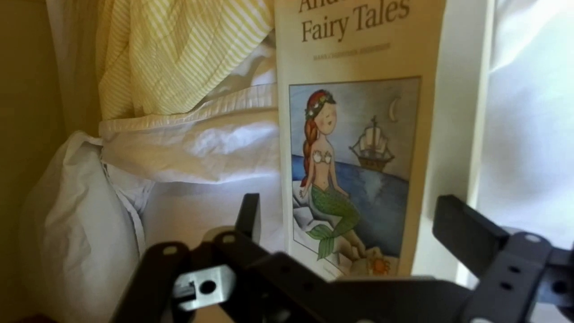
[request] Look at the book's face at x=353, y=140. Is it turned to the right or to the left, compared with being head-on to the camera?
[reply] left
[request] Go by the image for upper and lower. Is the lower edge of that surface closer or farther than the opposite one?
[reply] farther
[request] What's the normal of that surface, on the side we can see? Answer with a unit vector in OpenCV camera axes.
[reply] [-0.79, 0.16, -0.59]
